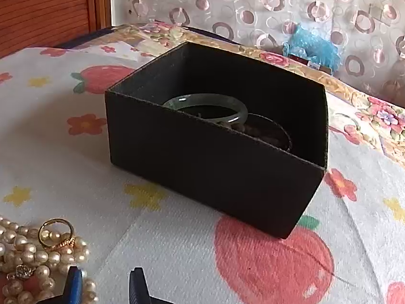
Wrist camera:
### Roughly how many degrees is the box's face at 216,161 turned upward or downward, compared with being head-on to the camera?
35° downward

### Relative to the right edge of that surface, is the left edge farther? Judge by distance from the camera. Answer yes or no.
yes

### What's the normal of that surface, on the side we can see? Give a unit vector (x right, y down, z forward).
[-0.36, 0.53, -0.77]

